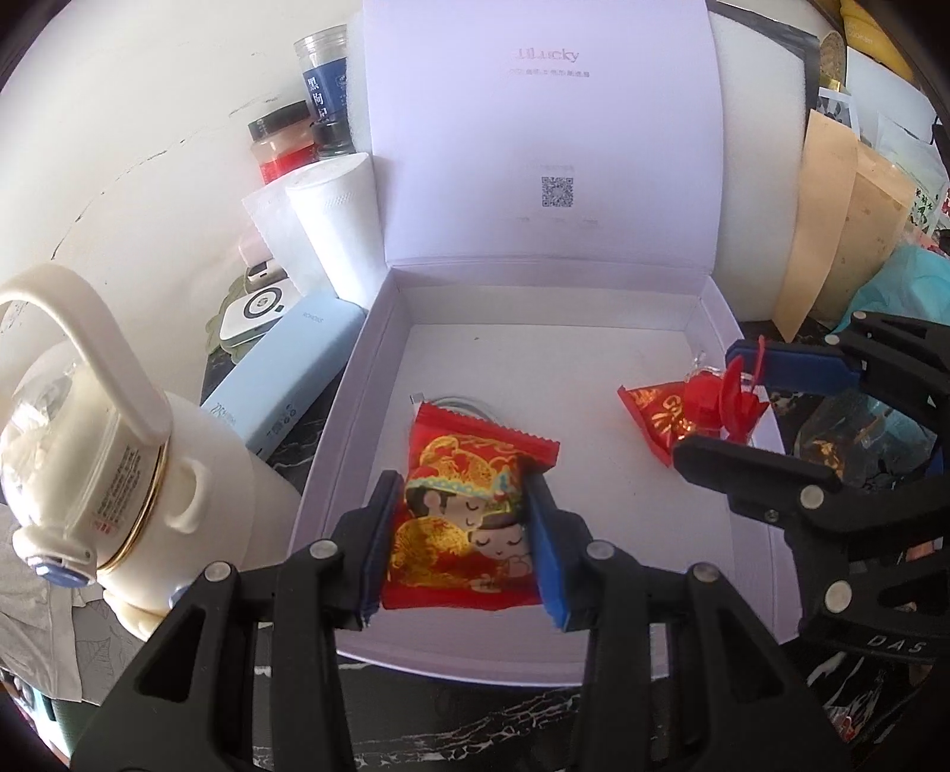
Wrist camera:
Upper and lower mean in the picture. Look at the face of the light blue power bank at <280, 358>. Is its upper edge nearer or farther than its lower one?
farther
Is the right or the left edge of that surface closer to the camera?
the right edge
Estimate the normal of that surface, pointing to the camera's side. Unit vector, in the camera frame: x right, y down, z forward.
x=-0.07, y=-0.58, z=-0.81
